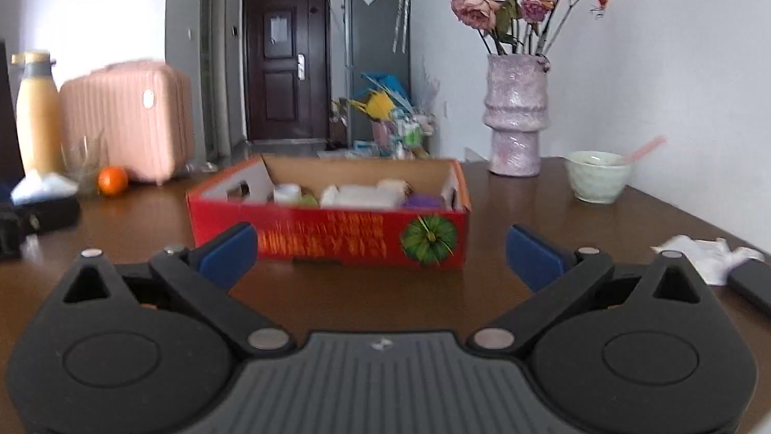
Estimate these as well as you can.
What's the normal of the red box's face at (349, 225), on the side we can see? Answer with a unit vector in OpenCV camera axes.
x=-0.10, y=0.40, z=-0.91
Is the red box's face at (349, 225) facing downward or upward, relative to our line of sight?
Down.
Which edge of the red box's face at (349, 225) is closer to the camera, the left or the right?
Right.
